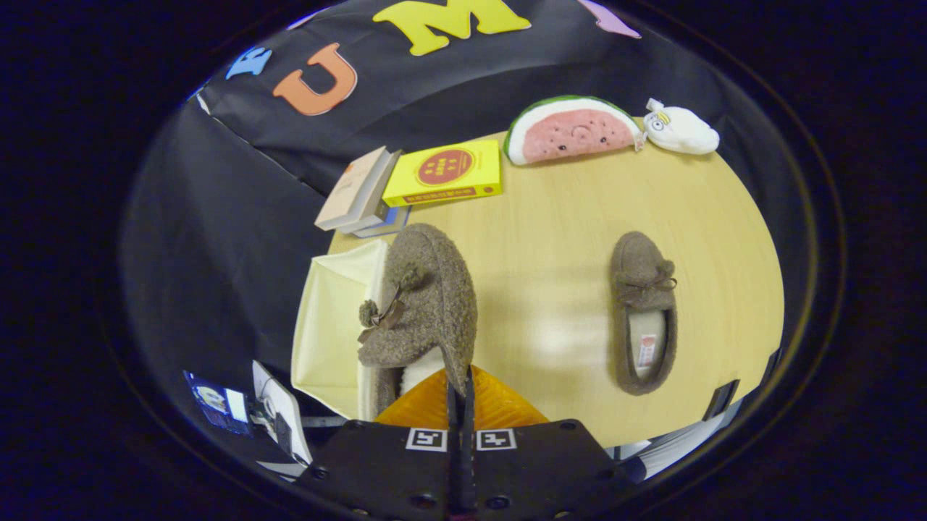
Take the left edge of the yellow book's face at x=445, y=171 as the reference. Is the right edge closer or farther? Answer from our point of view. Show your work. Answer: Normal (right, down, forward): (-0.26, -0.38, -0.89)
Result: Closer
